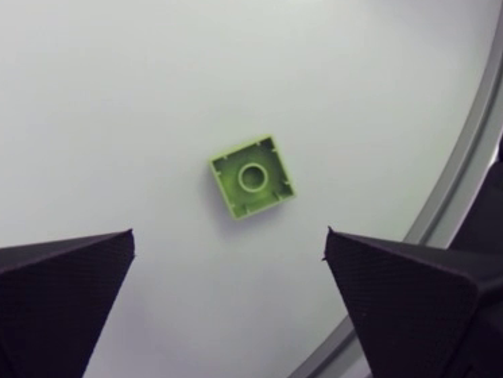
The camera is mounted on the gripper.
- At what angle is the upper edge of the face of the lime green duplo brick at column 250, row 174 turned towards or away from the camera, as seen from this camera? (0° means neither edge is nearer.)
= 8° towards
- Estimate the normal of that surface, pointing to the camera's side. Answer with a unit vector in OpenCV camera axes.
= (0.05, 0.18, -0.98)
